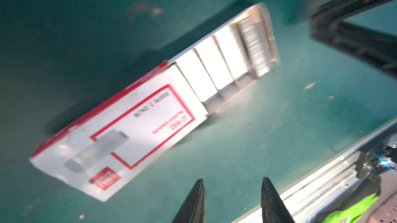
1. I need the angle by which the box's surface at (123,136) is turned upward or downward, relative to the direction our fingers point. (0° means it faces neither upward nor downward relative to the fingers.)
6° up.
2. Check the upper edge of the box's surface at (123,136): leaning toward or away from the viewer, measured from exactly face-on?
Toward.
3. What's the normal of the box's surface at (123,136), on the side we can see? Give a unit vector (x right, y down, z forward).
[0.22, 0.45, -0.86]
